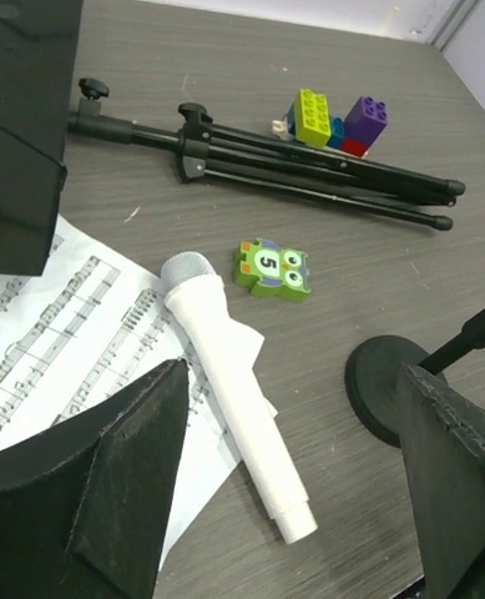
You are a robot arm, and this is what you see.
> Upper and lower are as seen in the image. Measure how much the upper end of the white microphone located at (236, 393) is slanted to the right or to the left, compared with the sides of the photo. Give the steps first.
Ends: upper (176, 255); lower (300, 538)
Result: left by 24°
